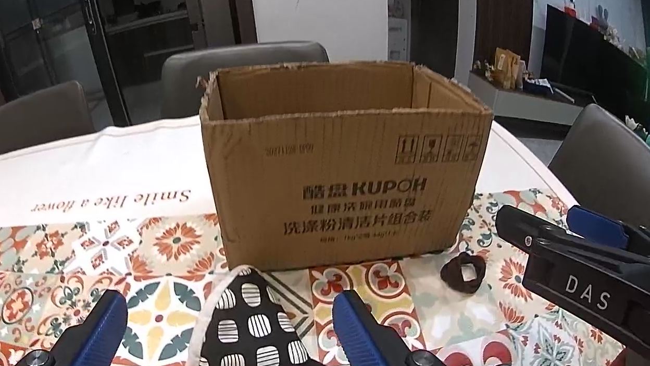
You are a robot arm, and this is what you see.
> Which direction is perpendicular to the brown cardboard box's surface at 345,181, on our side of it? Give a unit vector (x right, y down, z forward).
[0.20, 0.57, -0.80]
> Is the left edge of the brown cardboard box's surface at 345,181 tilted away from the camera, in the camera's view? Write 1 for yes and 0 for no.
0
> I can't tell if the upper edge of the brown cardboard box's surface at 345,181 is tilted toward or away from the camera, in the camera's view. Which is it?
toward
